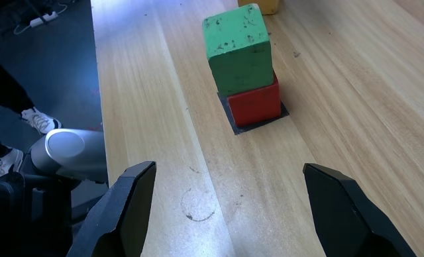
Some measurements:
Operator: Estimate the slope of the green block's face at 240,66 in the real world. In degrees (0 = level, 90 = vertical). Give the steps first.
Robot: Normal (right, down, forward): x=0.10, y=0.81, z=-0.58
Up: x=-0.26, y=-0.55, z=-0.79
Result: 89 deg
